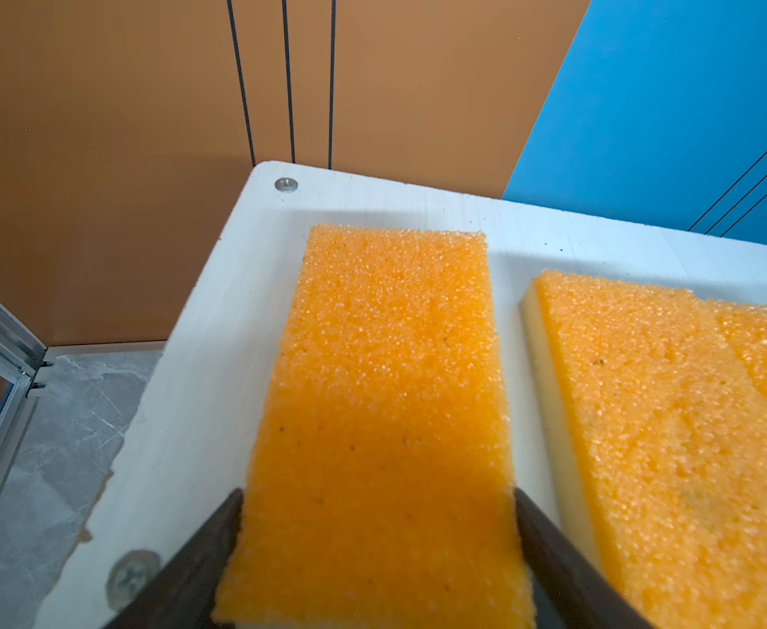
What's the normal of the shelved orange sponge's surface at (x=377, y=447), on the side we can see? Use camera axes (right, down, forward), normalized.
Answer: x=0.06, y=-0.54, z=-0.84
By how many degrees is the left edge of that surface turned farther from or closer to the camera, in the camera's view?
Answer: 3 degrees closer to the camera.
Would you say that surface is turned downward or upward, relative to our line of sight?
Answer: Upward.
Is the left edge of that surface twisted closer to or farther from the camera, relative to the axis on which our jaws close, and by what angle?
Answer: 2 degrees closer to the camera.
